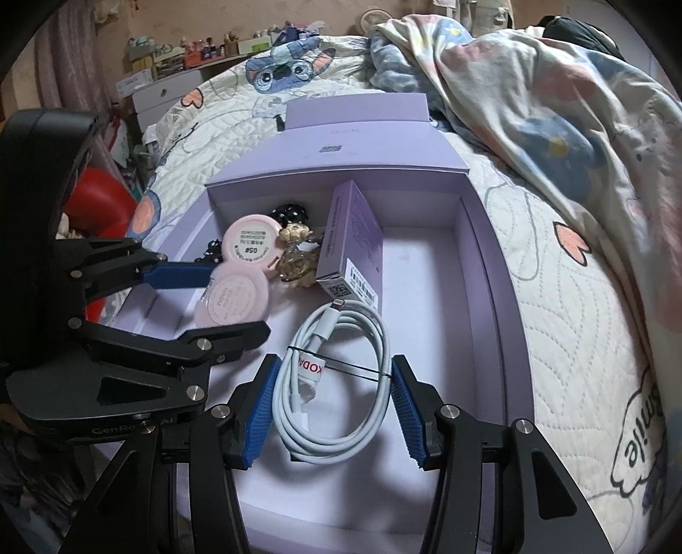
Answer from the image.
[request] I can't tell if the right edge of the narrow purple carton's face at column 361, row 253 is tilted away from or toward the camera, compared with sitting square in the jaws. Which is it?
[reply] away from the camera
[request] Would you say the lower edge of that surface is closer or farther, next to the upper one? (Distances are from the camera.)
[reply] closer
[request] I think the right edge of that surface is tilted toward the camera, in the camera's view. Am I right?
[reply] no
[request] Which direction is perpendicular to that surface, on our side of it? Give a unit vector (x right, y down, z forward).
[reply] [0.84, -0.27, -0.47]
